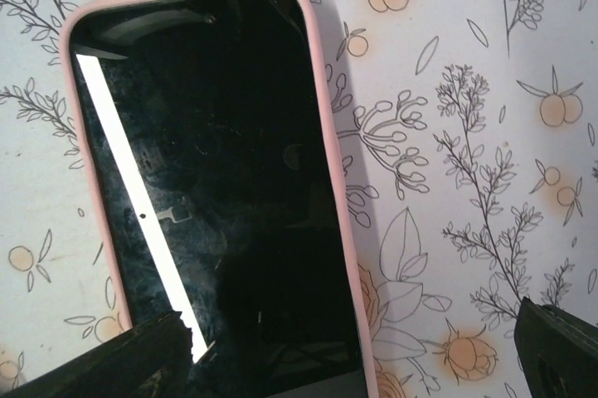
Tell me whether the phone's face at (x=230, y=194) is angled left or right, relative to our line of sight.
Left
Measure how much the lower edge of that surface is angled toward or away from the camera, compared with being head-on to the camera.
6° away from the camera
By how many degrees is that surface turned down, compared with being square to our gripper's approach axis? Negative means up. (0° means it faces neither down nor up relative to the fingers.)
-18
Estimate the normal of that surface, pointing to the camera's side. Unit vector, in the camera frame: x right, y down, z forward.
(-0.10, 0.12, -0.99)
